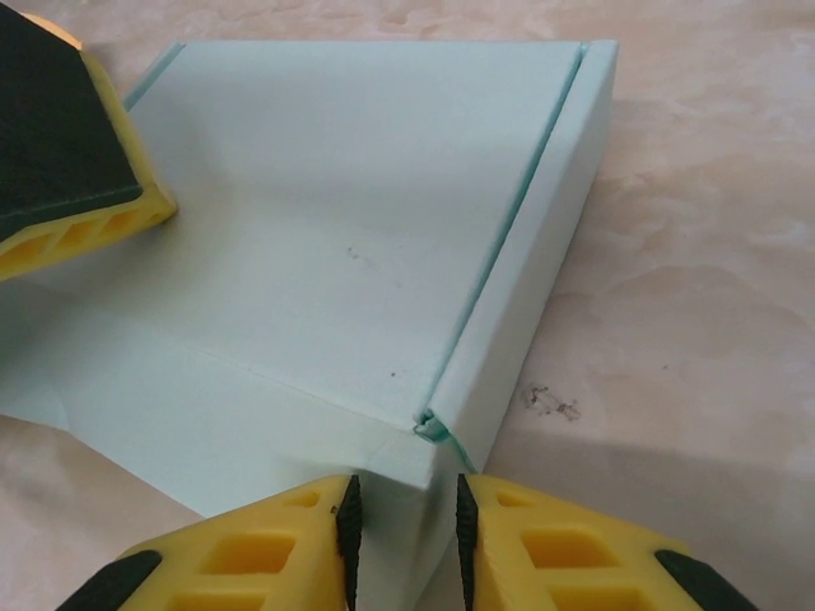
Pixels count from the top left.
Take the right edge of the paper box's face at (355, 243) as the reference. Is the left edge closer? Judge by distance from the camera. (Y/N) N
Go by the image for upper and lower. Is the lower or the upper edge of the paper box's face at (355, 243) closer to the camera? lower
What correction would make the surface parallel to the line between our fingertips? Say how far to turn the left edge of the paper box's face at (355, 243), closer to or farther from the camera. turn it 15° closer to the camera
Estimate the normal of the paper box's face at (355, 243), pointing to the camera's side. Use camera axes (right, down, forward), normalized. [-0.26, -0.47, -0.84]
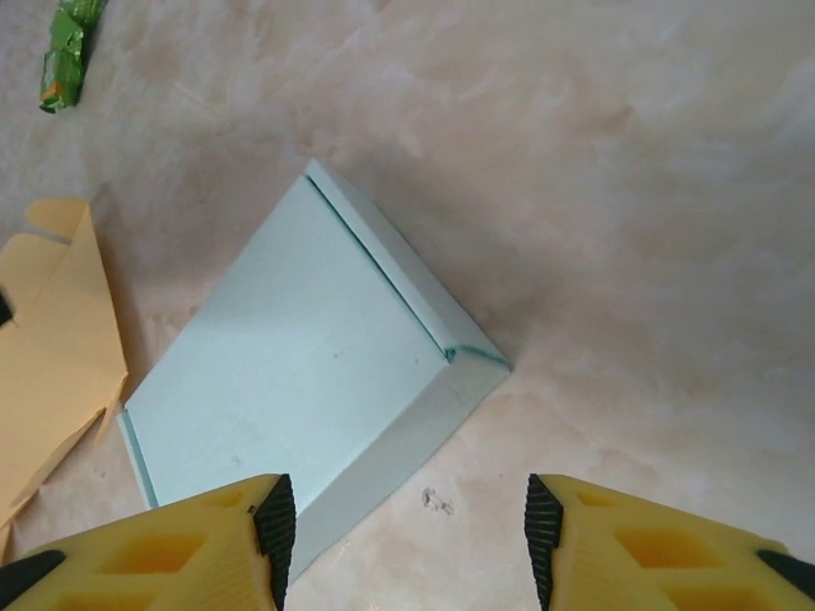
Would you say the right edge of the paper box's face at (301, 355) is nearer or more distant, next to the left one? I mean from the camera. nearer
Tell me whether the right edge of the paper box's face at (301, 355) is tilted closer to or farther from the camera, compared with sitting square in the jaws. closer
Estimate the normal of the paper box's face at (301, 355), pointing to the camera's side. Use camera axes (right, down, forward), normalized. [-0.53, -0.19, -0.83]
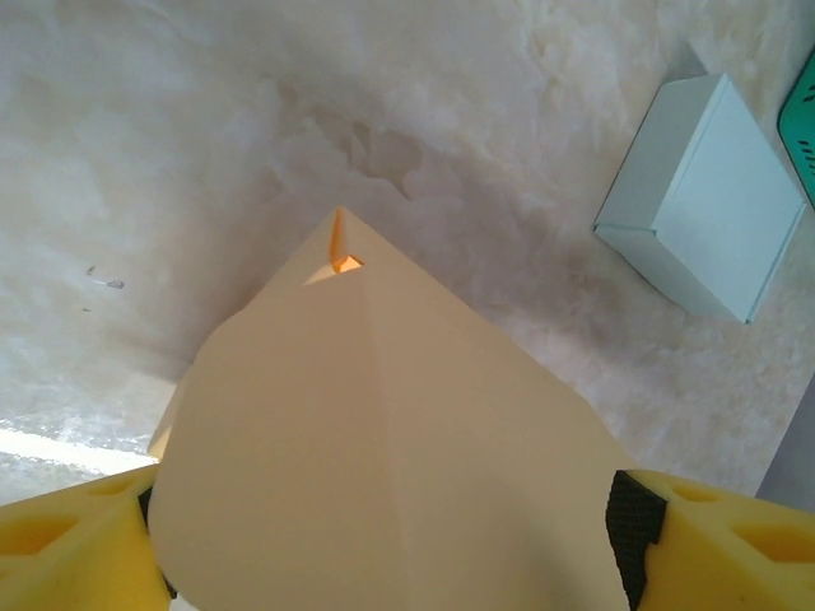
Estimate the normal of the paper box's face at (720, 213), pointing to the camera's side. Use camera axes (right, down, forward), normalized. [0.50, 0.23, -0.84]
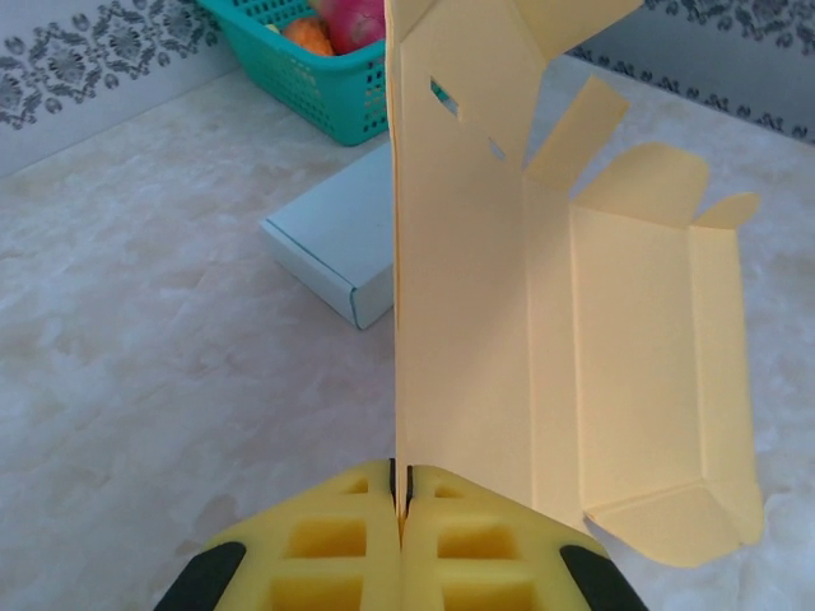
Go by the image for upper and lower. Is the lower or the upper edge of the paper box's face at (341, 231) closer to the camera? lower
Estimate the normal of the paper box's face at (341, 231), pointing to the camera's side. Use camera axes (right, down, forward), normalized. [-0.03, -0.60, -0.80]
